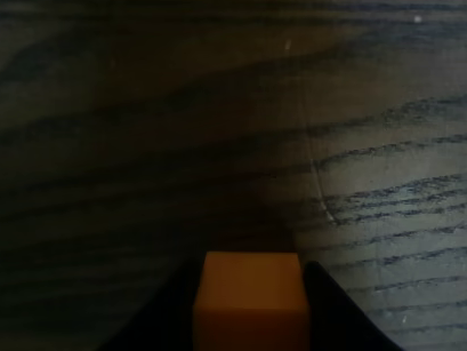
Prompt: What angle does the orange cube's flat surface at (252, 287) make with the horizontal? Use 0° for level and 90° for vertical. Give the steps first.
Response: Normal (right, down, forward): (-0.01, -0.94, -0.35)
Up: (-0.05, 0.25, -0.97)
Result: 84°

